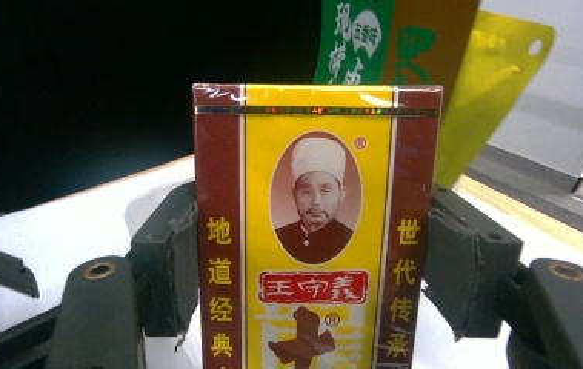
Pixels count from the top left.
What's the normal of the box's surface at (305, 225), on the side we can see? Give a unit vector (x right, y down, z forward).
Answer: [0.04, 0.19, -0.98]
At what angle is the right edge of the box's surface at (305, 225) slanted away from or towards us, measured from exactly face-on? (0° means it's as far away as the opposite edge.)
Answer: Away from us by 5 degrees.
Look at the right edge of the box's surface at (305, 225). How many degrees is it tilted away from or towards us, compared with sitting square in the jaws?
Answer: 0 degrees.
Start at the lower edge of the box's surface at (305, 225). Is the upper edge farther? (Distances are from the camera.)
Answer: No.
